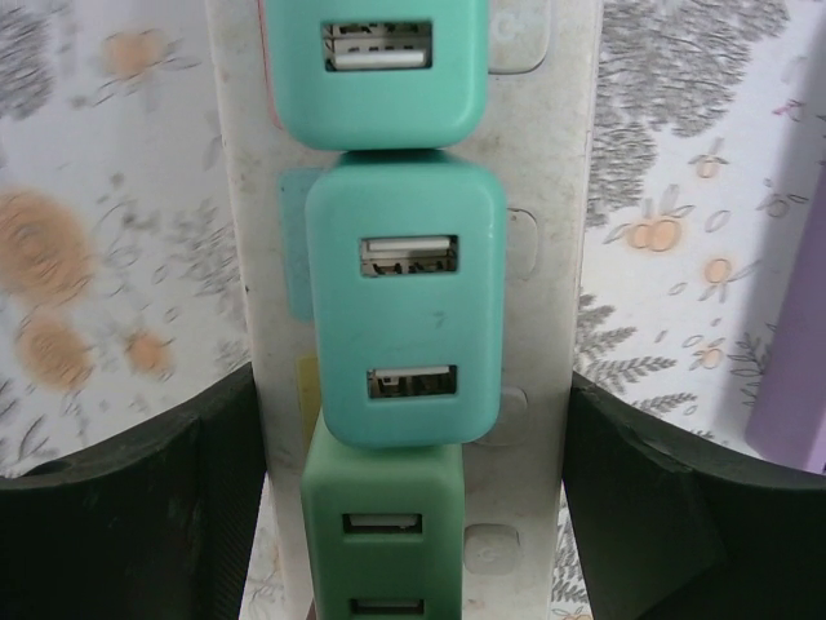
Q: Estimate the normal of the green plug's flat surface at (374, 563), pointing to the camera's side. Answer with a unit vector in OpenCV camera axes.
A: (-0.02, 0.32, -0.95)
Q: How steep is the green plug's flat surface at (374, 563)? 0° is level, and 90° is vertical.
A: 2°
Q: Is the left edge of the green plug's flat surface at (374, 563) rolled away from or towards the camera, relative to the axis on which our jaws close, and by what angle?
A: 0°
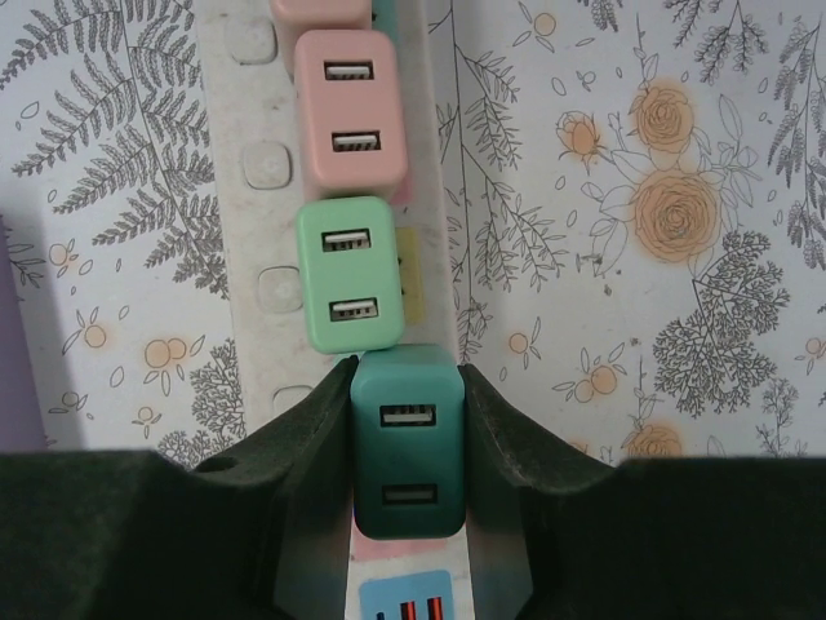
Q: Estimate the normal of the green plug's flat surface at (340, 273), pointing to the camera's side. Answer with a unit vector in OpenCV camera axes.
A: (0.12, 0.06, -0.99)
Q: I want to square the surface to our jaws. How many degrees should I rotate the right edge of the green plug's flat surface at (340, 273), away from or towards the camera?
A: turn it towards the camera by 7°
